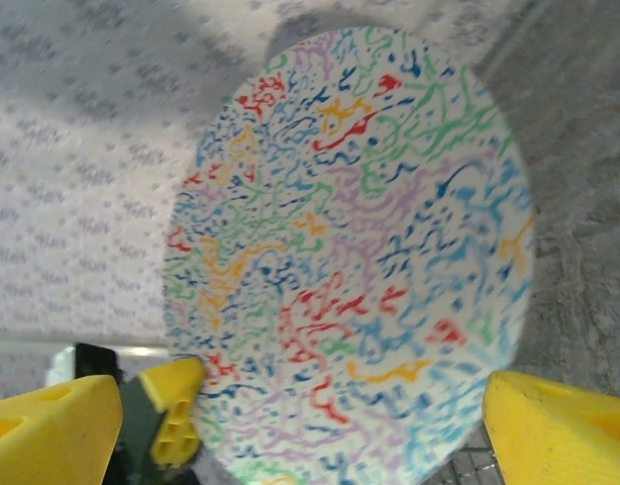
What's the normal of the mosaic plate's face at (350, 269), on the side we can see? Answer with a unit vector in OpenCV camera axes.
(-0.69, -0.14, -0.71)

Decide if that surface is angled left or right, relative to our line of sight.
Left.

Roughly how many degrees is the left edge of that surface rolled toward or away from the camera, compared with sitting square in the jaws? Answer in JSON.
{"direction": "away", "degrees": 45}

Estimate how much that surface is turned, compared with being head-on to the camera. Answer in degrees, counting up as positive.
7

